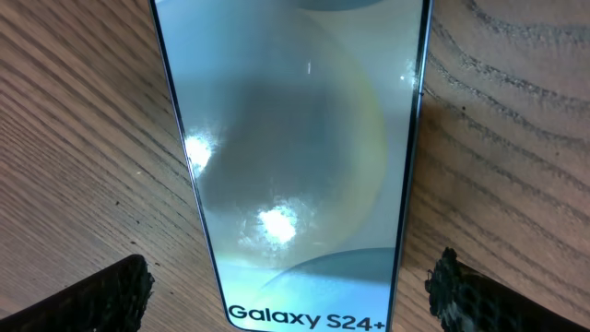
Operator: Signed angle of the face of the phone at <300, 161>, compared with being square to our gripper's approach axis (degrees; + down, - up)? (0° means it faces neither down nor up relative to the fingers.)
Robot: 1
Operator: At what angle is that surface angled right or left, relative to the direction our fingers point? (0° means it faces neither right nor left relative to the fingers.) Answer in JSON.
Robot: {"direction": "left", "degrees": 8}
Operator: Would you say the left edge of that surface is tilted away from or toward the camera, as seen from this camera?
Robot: Away
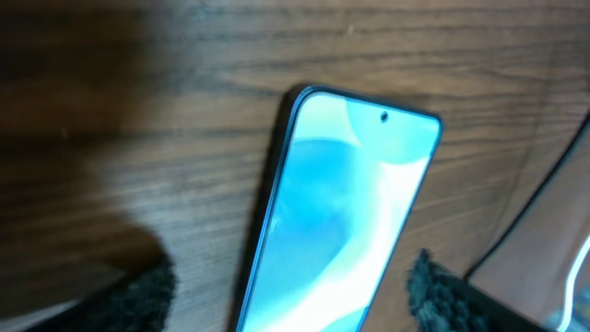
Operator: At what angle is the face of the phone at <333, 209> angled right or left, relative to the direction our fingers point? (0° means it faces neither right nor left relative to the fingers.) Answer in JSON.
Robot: {"direction": "right", "degrees": 28}
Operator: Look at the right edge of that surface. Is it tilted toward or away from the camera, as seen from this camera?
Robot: Away
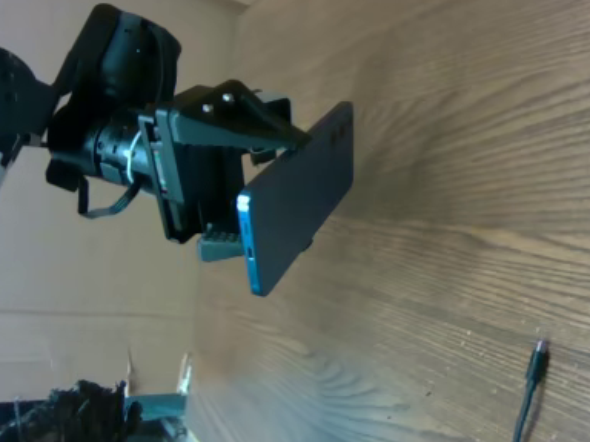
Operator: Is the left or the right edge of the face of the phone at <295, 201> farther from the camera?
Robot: The right edge
